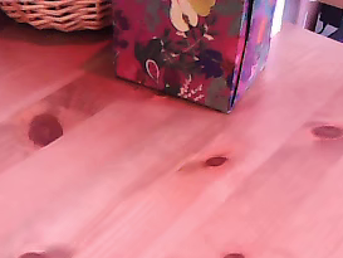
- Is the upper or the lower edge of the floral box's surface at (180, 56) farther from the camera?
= lower
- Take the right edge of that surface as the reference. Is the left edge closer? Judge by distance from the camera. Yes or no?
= no
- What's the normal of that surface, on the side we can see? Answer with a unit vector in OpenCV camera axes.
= [-0.42, 0.44, -0.79]
